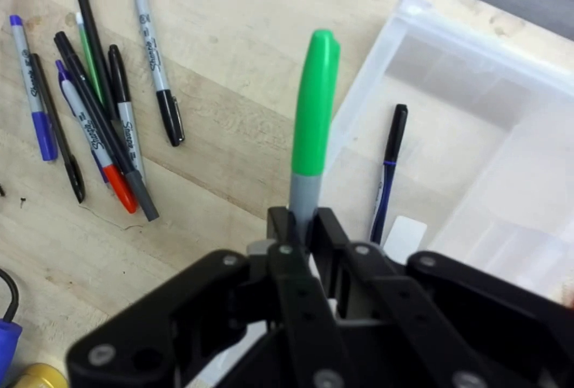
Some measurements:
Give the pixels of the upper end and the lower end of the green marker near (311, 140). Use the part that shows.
(324, 30) and (298, 241)

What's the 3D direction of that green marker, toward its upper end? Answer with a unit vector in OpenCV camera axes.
[0.10, -0.93, -0.36]

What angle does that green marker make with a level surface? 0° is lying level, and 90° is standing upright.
6 degrees

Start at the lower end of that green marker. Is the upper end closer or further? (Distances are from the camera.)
closer

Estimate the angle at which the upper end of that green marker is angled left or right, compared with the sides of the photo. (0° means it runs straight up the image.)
7 degrees right

